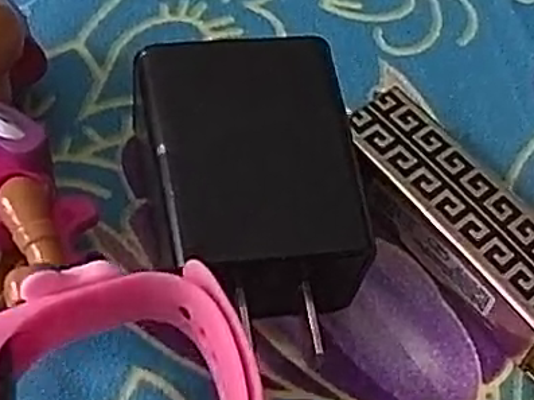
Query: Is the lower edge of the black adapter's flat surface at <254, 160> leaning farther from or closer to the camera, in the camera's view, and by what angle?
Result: Closer by 31 deg.
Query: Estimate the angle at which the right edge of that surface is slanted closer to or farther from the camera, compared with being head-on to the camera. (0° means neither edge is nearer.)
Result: Farther by 8 deg.
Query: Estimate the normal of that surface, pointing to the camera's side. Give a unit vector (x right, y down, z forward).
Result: [0.13, -0.47, -0.88]
